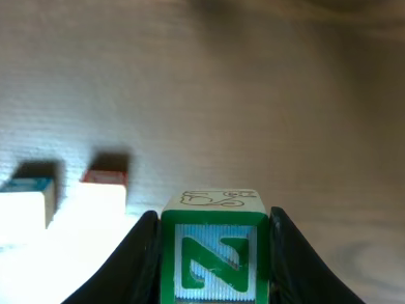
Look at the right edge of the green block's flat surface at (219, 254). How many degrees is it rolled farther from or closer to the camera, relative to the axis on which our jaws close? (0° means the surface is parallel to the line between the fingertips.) Farther from the camera by 3°.
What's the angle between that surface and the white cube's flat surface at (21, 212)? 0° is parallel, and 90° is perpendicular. 18°.
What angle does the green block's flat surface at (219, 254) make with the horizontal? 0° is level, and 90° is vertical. 16°.
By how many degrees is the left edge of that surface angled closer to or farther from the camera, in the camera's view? Closer to the camera by 4°.
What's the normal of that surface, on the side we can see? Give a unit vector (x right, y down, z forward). x=0.03, y=0.02, z=-1.00
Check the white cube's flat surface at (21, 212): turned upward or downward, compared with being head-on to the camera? Downward.
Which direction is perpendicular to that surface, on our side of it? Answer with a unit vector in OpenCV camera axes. x=0.22, y=0.25, z=-0.94
